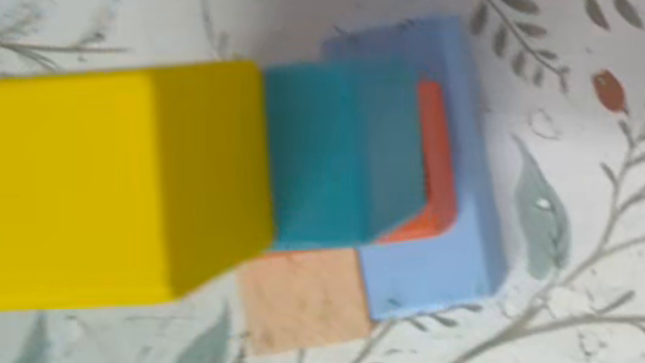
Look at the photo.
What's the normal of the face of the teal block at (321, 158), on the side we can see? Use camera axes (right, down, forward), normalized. [-0.40, 0.16, -0.90]
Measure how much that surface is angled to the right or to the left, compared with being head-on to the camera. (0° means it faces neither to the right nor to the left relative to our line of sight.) 24° to the left
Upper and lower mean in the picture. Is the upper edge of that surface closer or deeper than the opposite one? Closer
